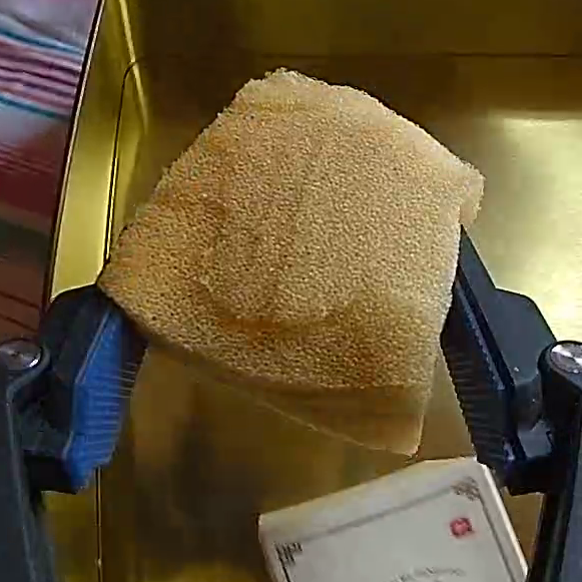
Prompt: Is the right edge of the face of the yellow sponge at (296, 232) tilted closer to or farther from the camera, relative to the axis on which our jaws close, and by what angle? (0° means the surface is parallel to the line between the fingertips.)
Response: Closer to the camera by 2°.

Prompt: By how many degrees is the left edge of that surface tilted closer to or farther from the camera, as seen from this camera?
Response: Farther from the camera by 1°.

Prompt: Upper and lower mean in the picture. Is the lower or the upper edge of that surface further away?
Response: The upper edge.

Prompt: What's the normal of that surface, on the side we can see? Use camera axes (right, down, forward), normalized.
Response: (-0.02, -0.45, -0.89)

